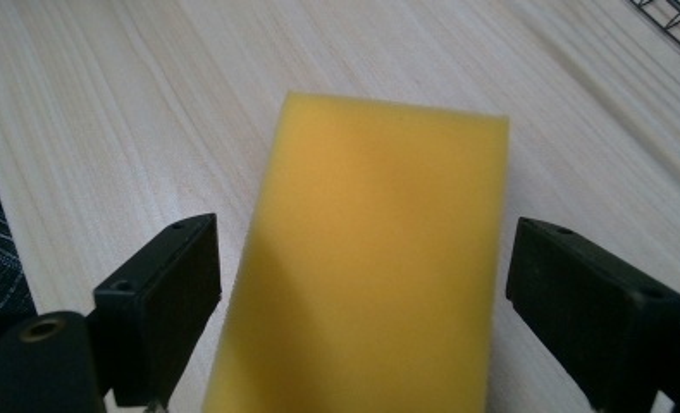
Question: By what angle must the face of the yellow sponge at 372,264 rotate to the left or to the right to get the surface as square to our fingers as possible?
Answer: turn it right by 8 degrees

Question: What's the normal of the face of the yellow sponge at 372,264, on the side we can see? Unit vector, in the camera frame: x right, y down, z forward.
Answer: (-0.08, -0.26, -0.96)

